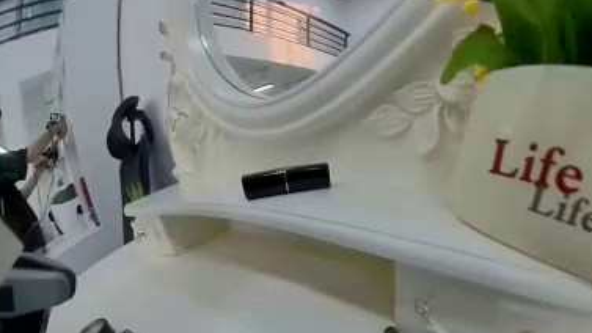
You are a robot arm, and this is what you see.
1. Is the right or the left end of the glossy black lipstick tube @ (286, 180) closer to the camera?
The right end.
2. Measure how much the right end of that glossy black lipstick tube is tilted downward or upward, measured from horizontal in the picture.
Upward by 10 degrees.
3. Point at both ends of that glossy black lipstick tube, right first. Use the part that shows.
(329, 174) and (243, 189)
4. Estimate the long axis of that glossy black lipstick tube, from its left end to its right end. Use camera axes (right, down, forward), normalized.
(0.98, -0.15, -0.11)
